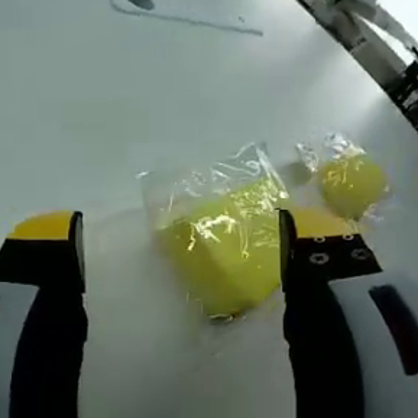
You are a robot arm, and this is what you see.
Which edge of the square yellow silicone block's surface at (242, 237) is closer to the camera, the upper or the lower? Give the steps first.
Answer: Normal (right, down, forward): x=0.46, y=-0.43, z=-0.78
Result: lower
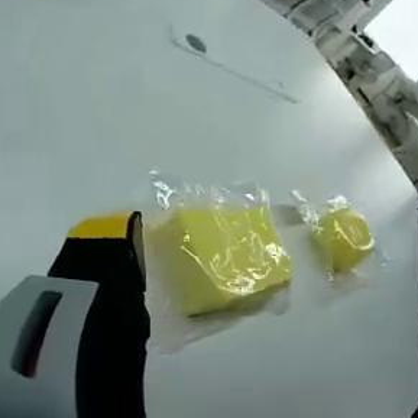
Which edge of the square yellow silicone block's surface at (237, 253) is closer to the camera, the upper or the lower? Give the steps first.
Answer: Normal (right, down, forward): x=0.55, y=-0.47, z=-0.69
Result: lower
